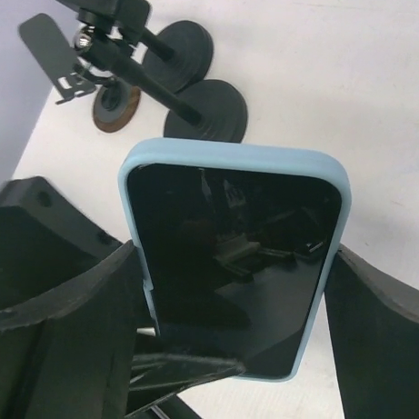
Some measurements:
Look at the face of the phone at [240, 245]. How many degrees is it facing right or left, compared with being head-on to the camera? 5 deg left
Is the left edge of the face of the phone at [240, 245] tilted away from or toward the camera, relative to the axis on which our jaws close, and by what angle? 4 deg away
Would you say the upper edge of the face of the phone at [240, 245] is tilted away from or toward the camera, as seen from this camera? toward
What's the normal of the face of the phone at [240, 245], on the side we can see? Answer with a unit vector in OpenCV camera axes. x=-0.13, y=0.62, z=-0.77
